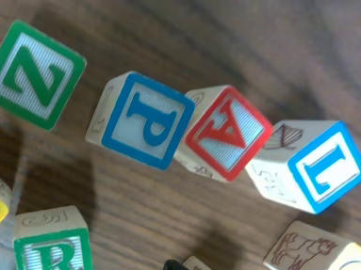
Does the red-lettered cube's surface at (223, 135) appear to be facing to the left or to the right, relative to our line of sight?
To the right
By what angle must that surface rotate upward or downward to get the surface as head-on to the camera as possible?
Turn it upward by 4°
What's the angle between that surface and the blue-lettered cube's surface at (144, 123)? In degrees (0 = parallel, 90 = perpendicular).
1°
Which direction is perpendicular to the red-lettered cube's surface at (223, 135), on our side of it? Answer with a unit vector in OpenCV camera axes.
(0.47, 0.05, -0.88)
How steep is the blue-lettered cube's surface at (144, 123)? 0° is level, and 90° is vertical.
1°
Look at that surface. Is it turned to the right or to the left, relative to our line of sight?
To the right
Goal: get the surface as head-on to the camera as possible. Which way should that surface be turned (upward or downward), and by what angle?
Turn it upward by 1°
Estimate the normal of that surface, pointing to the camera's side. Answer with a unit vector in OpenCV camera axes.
(0.46, 0.05, -0.89)
